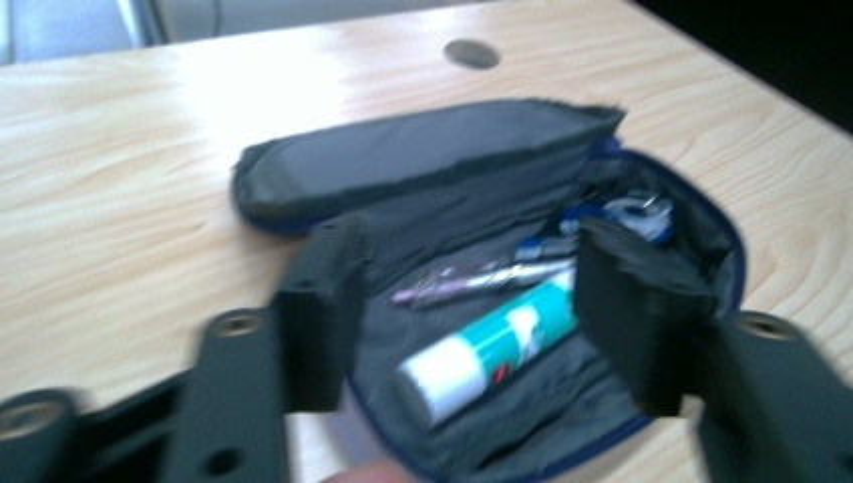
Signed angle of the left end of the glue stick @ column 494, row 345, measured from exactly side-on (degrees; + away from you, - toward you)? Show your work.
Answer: Ends: left column 406, row 404; right column 583, row 285
Axis, right to left (right, down, forward): (-0.80, 0.37, -0.48)
Result: -31
